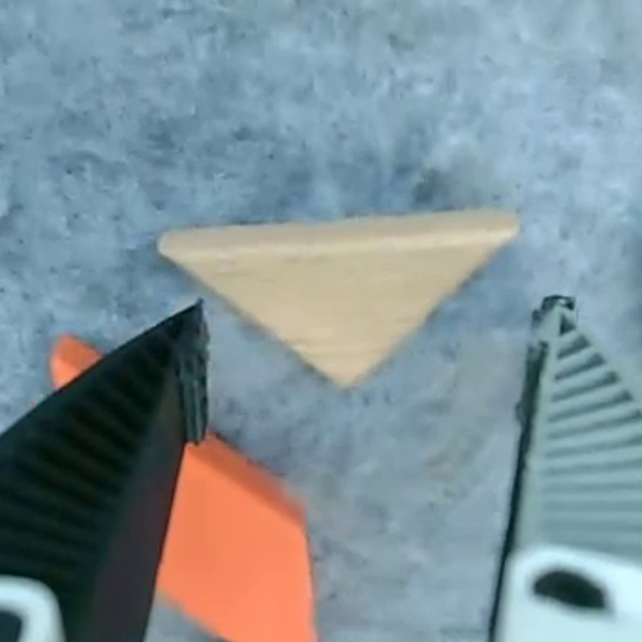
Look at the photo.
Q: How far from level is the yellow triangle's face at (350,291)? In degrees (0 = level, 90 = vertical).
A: 1°
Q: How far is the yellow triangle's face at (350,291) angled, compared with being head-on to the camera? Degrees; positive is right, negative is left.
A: 3
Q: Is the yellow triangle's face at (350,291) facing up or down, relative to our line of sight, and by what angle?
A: down by 26°
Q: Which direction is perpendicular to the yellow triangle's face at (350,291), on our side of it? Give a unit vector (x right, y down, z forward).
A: [0.01, 0.47, -0.88]
